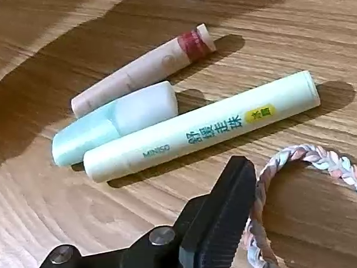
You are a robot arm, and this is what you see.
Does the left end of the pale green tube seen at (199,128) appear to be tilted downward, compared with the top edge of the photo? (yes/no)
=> Yes.
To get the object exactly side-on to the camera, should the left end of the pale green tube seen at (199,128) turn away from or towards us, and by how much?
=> Turn it towards us by 16 degrees.
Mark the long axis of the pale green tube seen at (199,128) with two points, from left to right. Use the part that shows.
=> (86,171) and (315,85)
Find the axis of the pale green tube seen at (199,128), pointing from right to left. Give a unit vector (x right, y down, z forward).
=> x=-0.89, y=0.33, z=0.31
